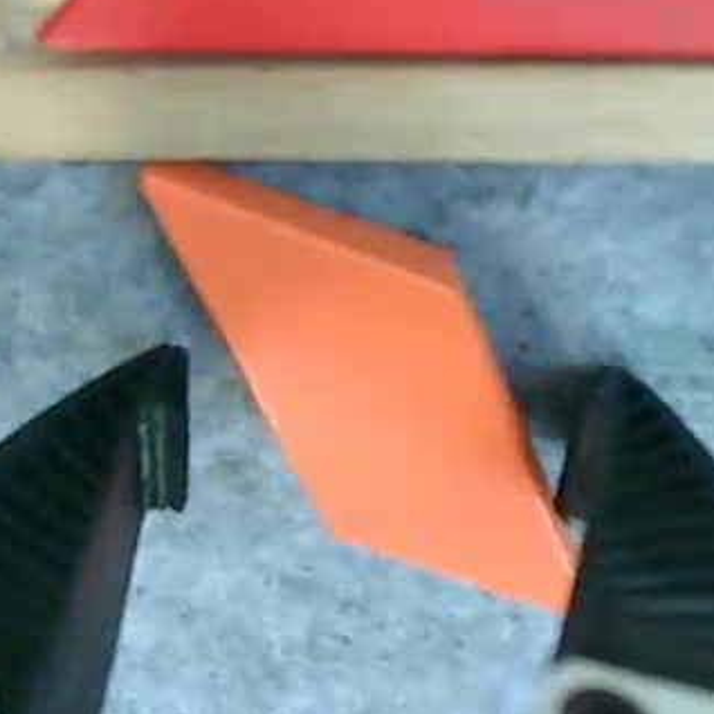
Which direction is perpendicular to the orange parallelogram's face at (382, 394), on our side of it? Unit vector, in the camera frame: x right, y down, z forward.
x=-0.13, y=0.65, z=-0.75
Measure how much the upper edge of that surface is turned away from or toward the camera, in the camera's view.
43 degrees toward.
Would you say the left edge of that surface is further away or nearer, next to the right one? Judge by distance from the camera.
Further away.
